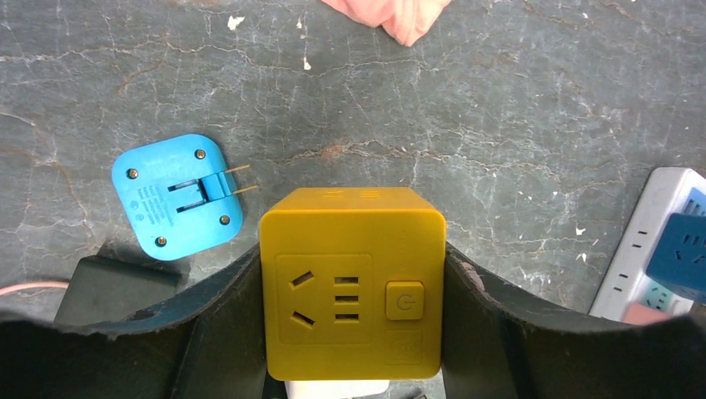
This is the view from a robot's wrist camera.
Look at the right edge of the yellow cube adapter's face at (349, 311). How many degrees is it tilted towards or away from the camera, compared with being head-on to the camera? 2 deg towards
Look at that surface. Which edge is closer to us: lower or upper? upper
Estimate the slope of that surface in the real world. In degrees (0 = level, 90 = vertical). 18 deg
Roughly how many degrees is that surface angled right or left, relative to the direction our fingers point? 1 deg left
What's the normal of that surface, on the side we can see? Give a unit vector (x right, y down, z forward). x=-0.02, y=0.15, z=-0.99
